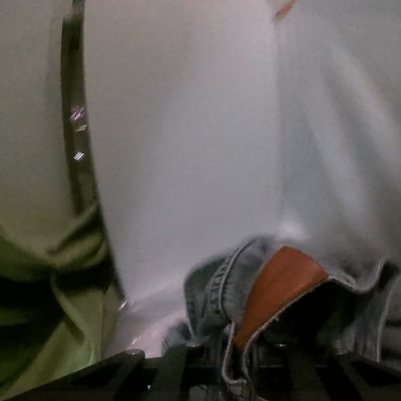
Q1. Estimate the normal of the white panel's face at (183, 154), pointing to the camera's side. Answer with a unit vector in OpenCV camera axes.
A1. [0.64, 0.11, -0.76]

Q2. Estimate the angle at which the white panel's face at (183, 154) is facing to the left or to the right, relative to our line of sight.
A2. 36° to the right

